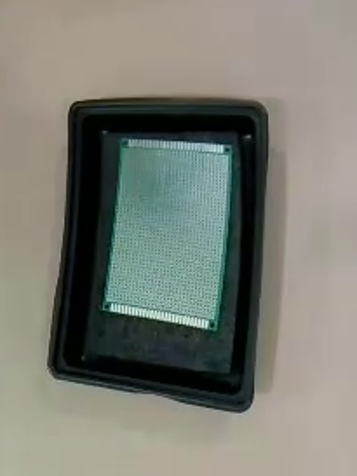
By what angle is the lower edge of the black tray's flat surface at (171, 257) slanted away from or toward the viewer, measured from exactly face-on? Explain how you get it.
Normal (right, down, forward): [-0.20, -0.19, -0.96]
Result: 10 degrees toward the viewer
